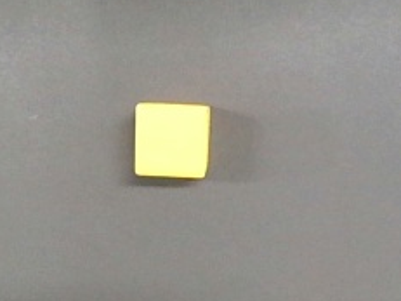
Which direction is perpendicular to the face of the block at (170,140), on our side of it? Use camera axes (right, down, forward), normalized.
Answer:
[0.00, 0.04, -1.00]
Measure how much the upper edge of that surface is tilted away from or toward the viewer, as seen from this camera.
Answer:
1° toward the viewer.
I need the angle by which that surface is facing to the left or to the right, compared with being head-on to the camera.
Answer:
2° to the left.
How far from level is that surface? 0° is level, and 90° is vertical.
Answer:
3°.
